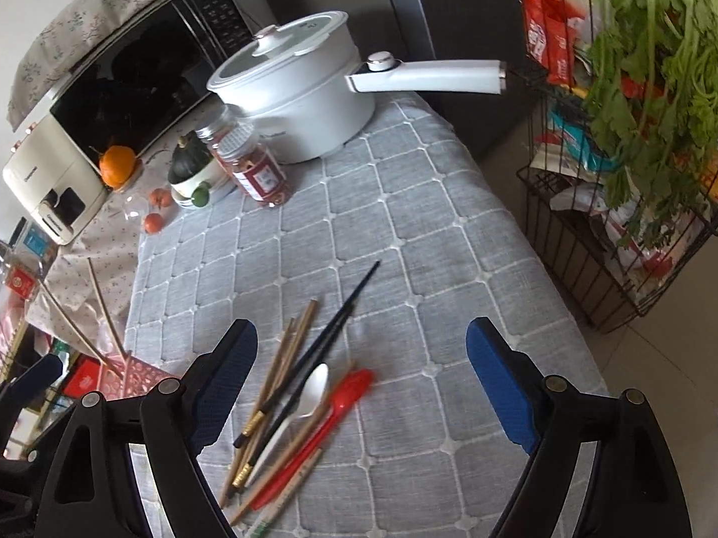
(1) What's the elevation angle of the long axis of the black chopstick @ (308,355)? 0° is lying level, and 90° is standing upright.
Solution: 3 deg
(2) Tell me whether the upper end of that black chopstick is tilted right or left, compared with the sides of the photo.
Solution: Right
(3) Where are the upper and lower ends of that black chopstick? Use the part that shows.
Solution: (380,261) and (234,446)
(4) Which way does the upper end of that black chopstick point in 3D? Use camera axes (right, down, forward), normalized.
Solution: [0.59, -0.76, 0.27]
